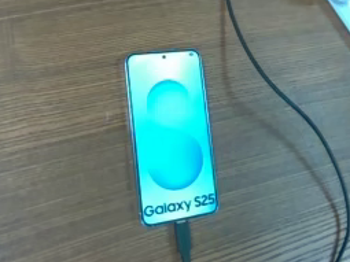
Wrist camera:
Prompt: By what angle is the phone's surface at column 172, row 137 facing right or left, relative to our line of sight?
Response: Right by 17°.

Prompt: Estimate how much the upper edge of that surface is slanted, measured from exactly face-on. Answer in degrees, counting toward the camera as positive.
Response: 1

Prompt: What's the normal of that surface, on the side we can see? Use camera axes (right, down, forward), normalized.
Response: x=0.29, y=0.01, z=-0.96

